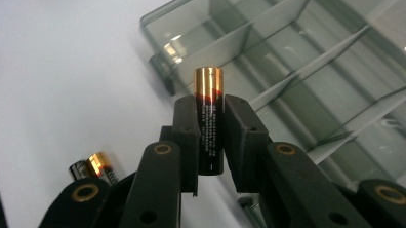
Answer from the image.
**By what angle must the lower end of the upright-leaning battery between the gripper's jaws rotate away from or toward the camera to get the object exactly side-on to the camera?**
turn it toward the camera by 6°

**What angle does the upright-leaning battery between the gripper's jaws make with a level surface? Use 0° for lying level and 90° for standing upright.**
20°

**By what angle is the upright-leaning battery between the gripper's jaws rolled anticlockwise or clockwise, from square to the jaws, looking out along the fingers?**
anticlockwise by 3°

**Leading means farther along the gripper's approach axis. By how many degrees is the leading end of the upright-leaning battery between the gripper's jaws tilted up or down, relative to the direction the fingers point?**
up by 74°

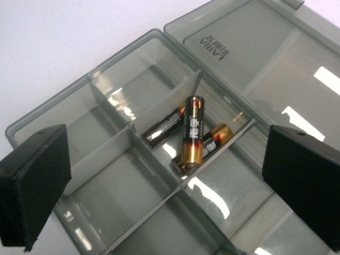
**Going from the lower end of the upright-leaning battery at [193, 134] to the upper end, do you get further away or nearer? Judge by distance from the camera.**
further away

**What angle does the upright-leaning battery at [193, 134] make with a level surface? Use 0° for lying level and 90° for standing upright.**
3°

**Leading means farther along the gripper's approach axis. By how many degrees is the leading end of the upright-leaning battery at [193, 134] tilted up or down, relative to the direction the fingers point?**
up by 55°

